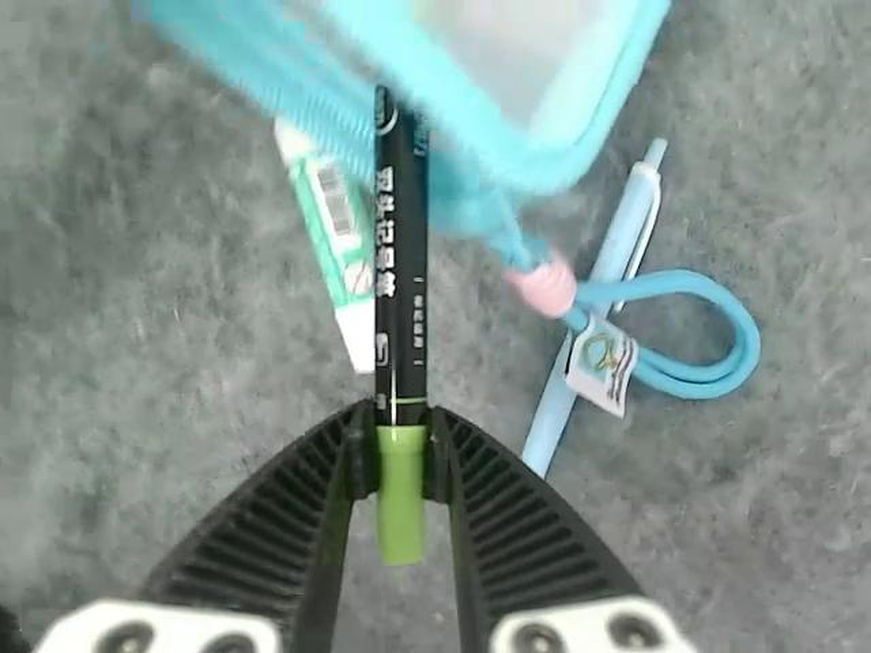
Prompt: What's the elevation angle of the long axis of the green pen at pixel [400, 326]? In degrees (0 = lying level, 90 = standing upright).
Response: 7°.

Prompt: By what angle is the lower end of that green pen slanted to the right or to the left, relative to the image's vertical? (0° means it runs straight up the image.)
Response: 0°.

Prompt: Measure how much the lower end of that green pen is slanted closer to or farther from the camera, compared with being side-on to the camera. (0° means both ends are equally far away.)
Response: 0°.

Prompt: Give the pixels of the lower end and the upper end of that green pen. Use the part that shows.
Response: [402, 565] and [399, 88]

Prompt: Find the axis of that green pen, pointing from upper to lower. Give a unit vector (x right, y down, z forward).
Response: [0.01, 1.00, 0.00]

